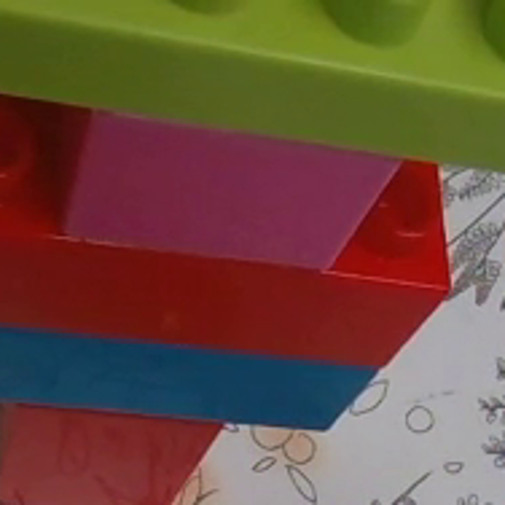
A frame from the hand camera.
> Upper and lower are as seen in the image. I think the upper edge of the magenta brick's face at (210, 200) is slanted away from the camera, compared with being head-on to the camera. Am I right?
nope
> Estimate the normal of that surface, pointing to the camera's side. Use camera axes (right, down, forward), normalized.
x=0.05, y=0.80, z=-0.60
